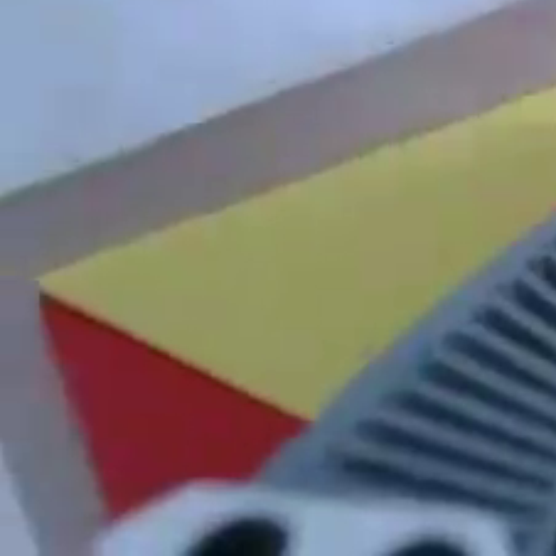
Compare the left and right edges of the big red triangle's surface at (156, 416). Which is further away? the left edge
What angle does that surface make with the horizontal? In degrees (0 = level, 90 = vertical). 1°
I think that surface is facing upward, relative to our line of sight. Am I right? no
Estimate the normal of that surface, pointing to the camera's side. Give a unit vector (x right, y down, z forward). [-0.43, 0.21, -0.88]
